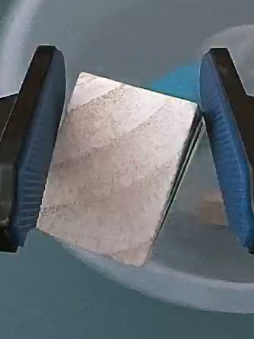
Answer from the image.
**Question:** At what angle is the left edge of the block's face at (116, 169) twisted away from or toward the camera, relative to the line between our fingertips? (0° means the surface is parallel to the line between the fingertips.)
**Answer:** 12° away

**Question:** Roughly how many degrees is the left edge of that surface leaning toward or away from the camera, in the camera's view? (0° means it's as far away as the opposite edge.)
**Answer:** 14° away

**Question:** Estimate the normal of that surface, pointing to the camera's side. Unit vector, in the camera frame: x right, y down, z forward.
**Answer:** [-0.22, -0.13, -0.97]

